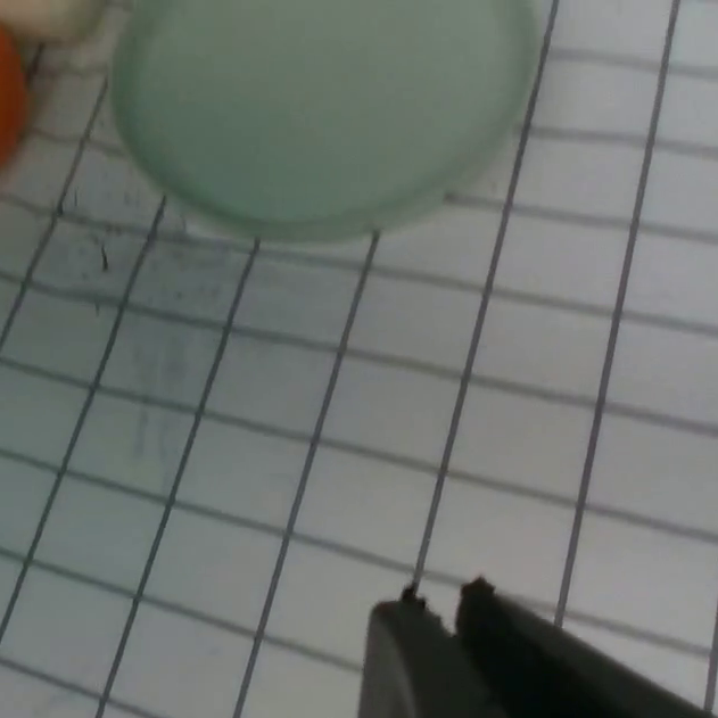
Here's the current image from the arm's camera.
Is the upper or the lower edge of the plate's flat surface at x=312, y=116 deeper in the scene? The upper edge
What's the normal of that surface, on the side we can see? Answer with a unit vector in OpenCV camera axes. (0.02, -0.45, -0.89)
